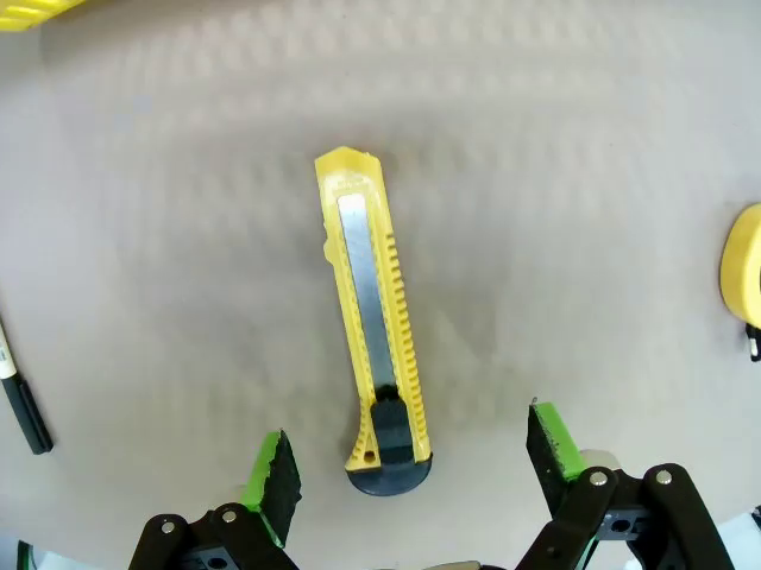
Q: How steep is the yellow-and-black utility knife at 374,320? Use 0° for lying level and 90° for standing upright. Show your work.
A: Ends: upper 347,146; lower 402,493
Axis, lower to upper (right, down, forward): [-0.15, -0.96, -0.23]
Up: [-0.01, 0.28, -0.96]
Result: 3 deg
